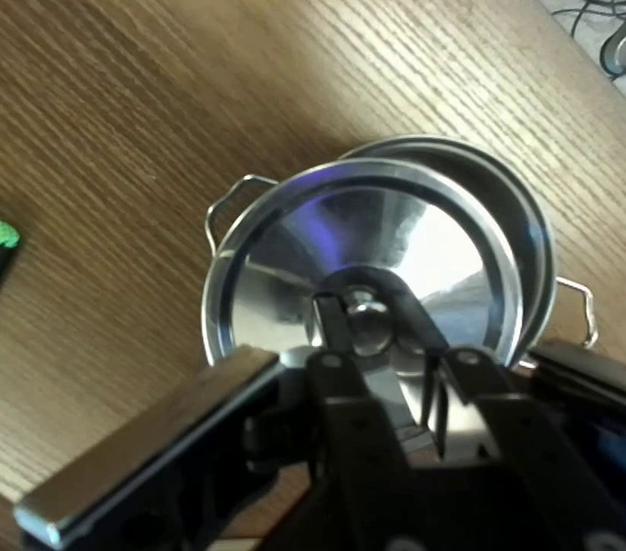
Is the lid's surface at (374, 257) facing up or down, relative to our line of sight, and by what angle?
Down by 11 deg.
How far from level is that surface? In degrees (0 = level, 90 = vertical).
2 deg.
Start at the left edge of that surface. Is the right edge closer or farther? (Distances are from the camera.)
Farther.
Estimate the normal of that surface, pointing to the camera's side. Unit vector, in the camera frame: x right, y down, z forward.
x=0.10, y=0.21, z=-0.97
